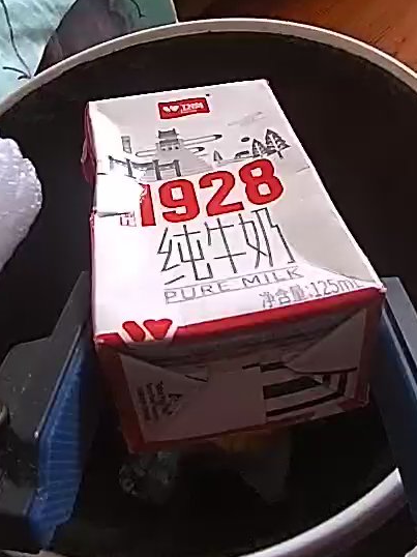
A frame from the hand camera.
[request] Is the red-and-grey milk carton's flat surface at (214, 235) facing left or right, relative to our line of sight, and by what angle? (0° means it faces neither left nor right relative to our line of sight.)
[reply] 9 degrees left
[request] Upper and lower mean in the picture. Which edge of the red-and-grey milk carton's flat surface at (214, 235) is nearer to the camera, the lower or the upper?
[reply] lower
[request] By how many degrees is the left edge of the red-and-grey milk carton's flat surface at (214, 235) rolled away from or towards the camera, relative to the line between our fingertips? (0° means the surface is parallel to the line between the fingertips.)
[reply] 5 degrees away
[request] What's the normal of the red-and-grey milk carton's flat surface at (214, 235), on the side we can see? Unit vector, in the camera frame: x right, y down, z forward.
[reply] (-0.11, -0.71, -0.70)
